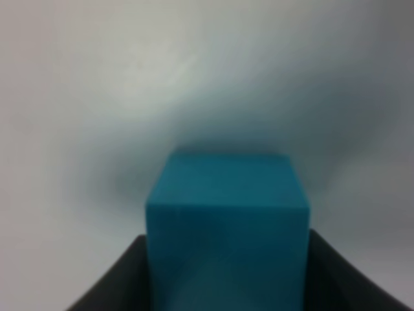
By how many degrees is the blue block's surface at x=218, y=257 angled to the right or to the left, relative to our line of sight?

1° to the left.

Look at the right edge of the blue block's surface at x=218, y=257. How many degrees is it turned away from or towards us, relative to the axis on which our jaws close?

2° towards us.

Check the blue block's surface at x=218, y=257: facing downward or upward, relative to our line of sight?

Downward.

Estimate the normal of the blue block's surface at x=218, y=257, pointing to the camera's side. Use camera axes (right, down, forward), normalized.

[-0.04, 0.26, -0.96]

